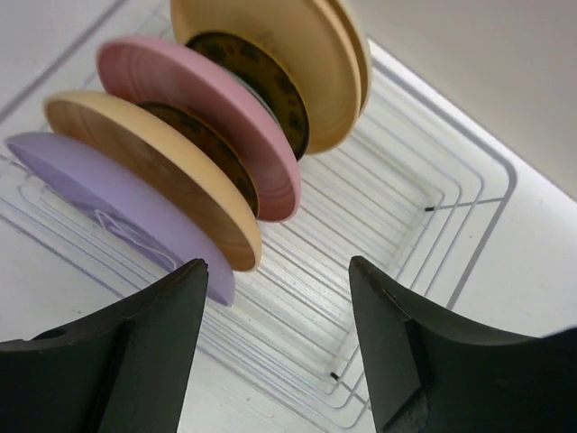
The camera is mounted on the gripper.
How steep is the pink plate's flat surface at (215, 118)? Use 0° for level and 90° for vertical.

85°

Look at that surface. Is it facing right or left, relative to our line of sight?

left

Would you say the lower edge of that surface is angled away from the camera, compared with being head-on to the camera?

yes

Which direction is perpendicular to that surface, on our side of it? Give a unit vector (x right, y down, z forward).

x=-0.53, y=0.78, z=-0.33

